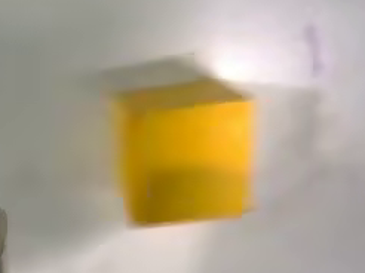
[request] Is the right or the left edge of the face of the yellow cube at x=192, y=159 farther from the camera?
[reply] The right edge
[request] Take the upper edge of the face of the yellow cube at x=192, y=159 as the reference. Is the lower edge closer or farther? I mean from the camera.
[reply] Farther
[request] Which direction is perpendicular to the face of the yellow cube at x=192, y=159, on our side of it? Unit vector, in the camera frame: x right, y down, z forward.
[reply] [0.21, 0.23, -0.95]
